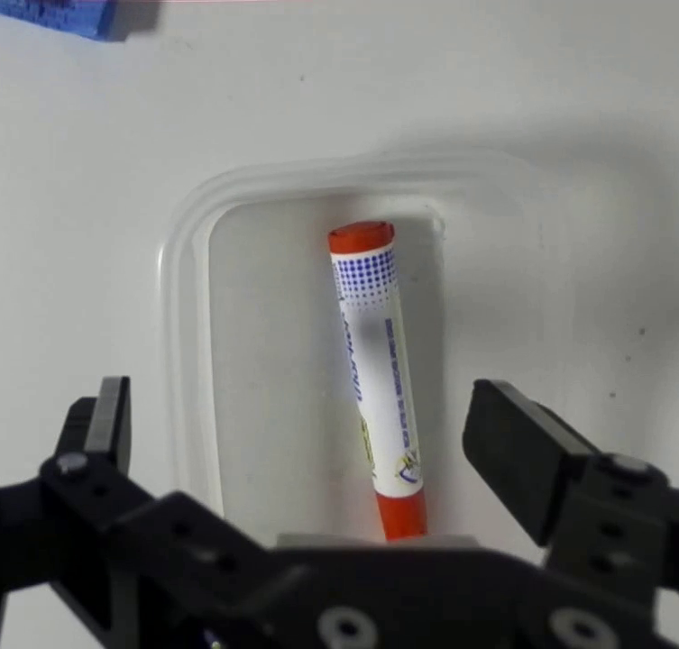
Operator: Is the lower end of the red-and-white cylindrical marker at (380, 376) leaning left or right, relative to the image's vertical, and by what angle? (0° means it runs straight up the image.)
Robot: right by 8°
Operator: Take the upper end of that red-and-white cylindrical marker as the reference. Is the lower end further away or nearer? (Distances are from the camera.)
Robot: further away
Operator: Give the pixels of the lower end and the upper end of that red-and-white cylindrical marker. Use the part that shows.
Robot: (404, 538) and (358, 222)
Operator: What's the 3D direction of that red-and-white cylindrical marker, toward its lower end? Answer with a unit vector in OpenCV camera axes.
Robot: x=0.15, y=0.93, z=0.33
